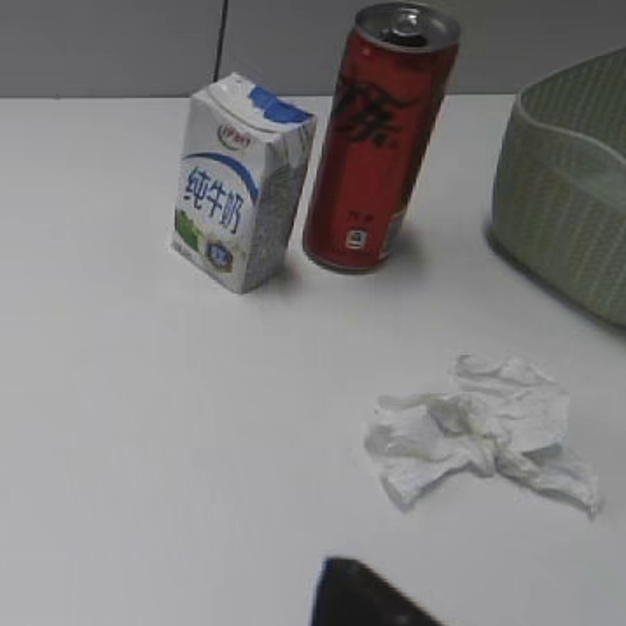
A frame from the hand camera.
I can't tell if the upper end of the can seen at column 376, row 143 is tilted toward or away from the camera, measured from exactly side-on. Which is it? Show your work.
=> Ends: upper column 410, row 2; lower column 345, row 270
Axis, lower to upper (right, down, forward): [0.15, -0.76, -0.63]
Result: Toward the camera
